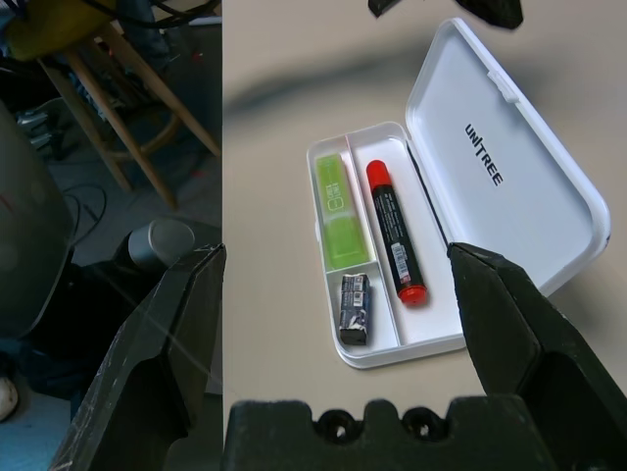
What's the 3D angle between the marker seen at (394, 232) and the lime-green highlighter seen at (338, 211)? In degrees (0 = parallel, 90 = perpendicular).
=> 1 degree.
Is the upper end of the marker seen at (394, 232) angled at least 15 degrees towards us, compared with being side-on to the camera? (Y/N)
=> N
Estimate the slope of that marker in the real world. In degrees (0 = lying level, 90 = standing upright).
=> 0 degrees.
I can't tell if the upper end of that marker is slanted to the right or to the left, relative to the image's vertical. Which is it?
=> Left.
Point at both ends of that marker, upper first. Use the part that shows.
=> (374, 160) and (415, 305)
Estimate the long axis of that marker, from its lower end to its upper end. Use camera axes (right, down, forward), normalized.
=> [-0.10, -0.79, 0.60]
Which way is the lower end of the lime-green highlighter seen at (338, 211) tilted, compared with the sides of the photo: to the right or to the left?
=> Right.
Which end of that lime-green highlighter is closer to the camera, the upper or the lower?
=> Lower.
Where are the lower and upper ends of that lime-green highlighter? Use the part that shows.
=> (347, 267) and (328, 155)
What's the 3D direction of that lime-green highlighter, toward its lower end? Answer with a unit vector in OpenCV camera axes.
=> [0.09, 0.80, -0.59]
